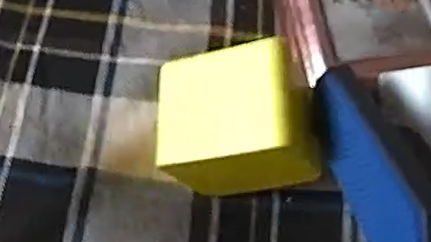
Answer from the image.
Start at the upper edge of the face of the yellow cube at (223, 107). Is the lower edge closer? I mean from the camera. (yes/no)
yes

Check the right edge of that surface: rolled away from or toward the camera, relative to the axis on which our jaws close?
toward the camera

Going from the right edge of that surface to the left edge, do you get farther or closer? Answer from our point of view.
farther

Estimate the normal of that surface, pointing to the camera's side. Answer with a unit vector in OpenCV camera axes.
[-0.36, -0.25, -0.90]

